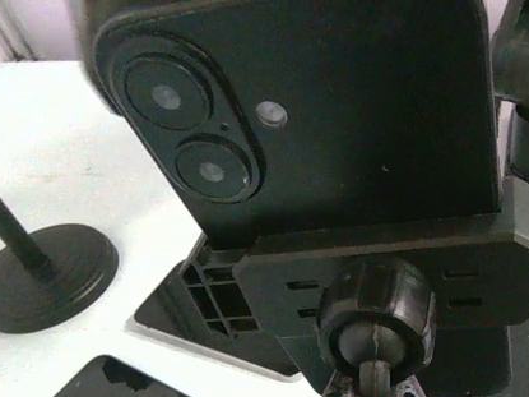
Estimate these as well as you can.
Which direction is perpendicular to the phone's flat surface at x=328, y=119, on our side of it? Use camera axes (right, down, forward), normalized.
(-0.23, 0.59, -0.77)
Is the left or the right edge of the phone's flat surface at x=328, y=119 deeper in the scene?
left
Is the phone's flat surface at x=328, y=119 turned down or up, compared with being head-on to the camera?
down
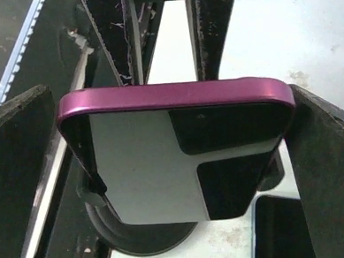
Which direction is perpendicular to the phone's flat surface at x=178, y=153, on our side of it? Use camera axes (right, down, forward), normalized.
(0.06, 0.90, -0.43)
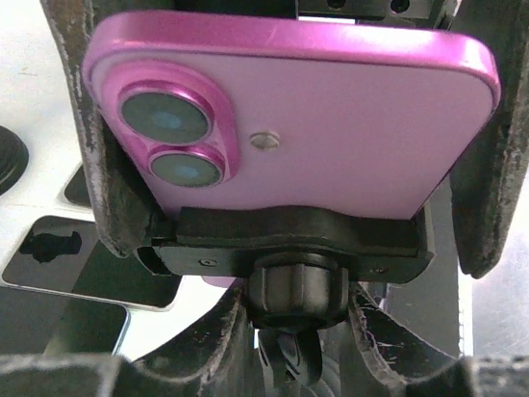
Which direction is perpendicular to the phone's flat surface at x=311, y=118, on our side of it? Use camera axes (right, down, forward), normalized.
(-0.05, 0.87, -0.49)
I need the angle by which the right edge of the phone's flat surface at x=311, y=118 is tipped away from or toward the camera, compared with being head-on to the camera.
0 degrees
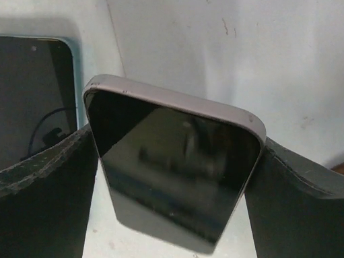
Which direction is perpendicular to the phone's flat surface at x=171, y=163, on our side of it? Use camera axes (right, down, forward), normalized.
(-0.23, 0.70, -0.67)
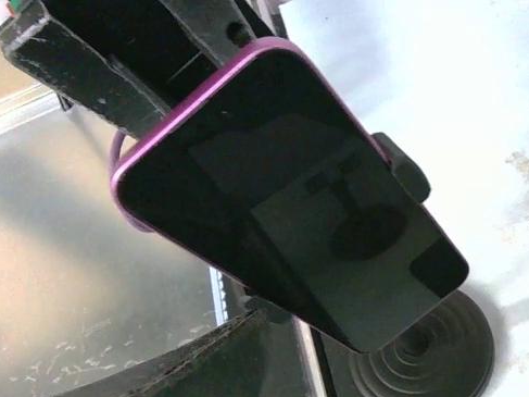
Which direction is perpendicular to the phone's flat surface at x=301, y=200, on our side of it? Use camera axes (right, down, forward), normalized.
(0.21, 0.53, -0.82)
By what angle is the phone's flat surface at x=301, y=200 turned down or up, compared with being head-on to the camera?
down by 33 degrees
